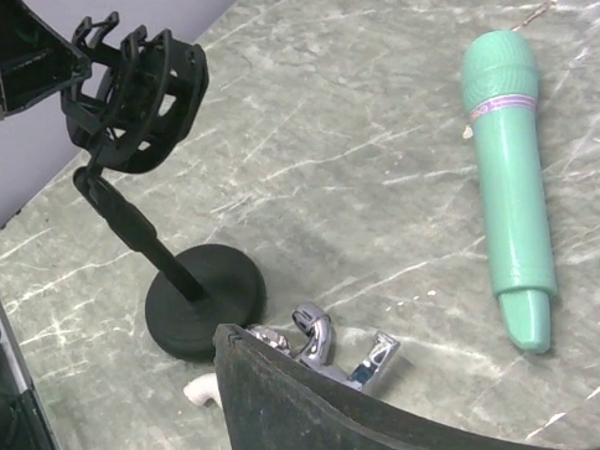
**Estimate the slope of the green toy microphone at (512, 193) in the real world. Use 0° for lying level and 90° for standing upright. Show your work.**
Ends: lower (530, 352); upper (494, 31)
Axis, upper to lower (right, down, forward): (-0.01, 0.90, -0.43)
Up: (-0.28, -0.48, -0.83)
Result: 4 degrees

